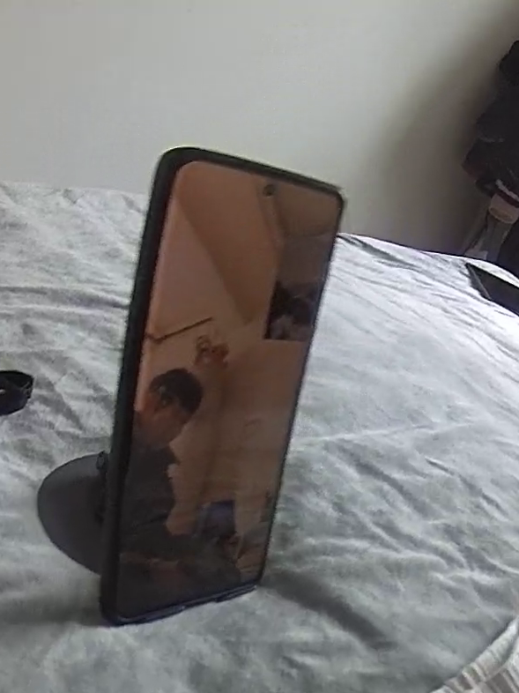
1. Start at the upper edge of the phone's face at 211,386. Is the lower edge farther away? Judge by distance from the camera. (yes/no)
Yes.
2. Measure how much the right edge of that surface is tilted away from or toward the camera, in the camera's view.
37° away from the camera.
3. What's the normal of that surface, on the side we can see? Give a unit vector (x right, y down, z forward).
(0.63, 0.22, -0.75)
